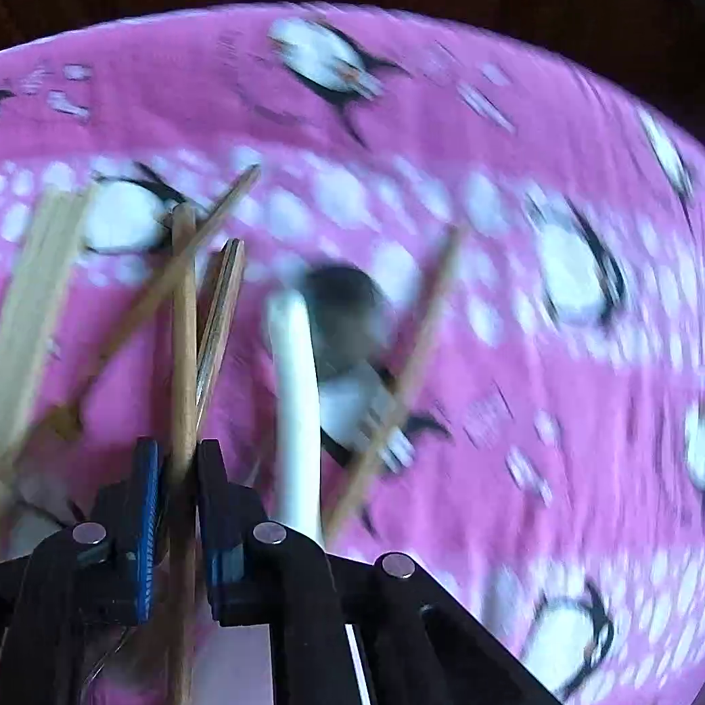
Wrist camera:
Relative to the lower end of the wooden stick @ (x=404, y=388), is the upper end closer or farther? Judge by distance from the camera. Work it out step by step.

Ends: upper (x=459, y=225); lower (x=325, y=541)
Axis, lower to upper (right, down, forward): x=0.41, y=-0.82, z=0.39
Result: farther

